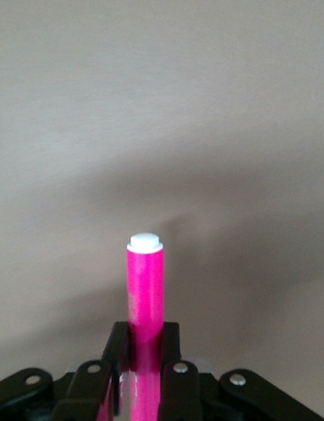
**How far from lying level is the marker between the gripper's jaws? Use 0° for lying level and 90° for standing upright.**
0 deg

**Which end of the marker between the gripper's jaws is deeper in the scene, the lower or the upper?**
Lower

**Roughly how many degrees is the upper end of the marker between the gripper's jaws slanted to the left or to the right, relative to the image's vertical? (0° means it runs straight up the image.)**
0 deg

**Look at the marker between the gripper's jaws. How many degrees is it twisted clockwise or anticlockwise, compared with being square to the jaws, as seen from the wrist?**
2 deg clockwise

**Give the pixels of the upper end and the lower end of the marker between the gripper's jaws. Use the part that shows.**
(145, 232) and (145, 420)

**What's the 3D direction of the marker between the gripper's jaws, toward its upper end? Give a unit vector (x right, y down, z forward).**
(0.01, -0.98, -0.17)

